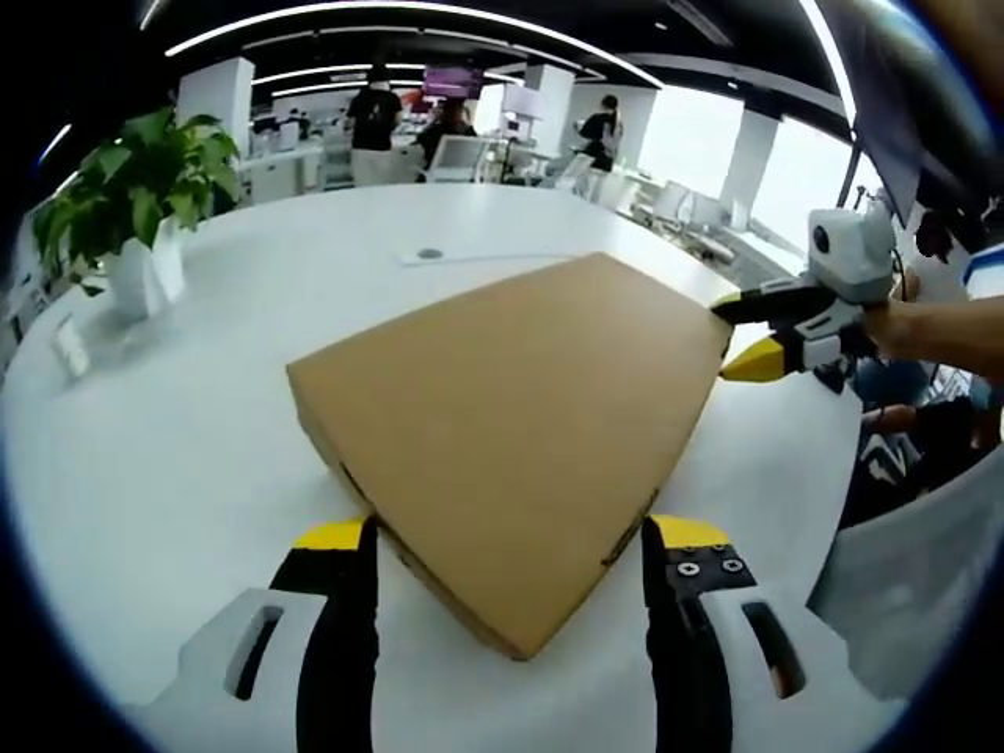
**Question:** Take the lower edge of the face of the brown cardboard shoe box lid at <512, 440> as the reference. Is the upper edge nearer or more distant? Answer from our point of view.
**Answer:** more distant

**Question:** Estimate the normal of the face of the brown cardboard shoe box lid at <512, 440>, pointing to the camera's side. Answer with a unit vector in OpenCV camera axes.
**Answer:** [0.15, -0.71, -0.68]

